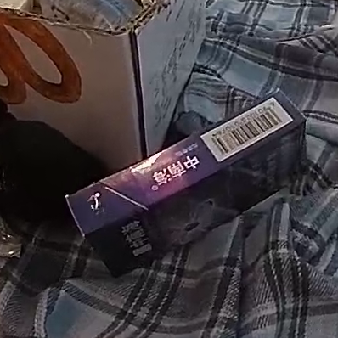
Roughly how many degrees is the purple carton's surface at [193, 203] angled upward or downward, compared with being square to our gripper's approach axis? down by 16 degrees
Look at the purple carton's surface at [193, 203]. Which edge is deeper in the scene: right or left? right
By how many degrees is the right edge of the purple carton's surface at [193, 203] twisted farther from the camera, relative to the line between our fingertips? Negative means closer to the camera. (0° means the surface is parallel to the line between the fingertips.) 29
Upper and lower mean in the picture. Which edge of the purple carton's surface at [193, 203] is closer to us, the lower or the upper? upper
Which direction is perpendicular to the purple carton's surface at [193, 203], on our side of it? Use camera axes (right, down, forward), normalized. (0.46, 0.71, -0.53)
